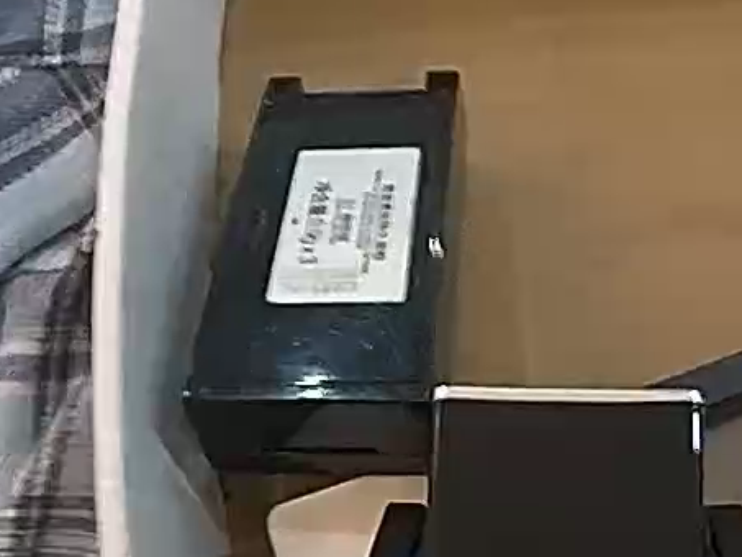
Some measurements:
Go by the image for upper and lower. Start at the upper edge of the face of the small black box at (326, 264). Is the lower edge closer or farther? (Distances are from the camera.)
Closer.

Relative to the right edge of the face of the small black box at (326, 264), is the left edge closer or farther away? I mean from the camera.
Farther away.

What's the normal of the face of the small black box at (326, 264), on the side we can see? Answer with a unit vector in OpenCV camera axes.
[-0.12, -0.63, -0.76]

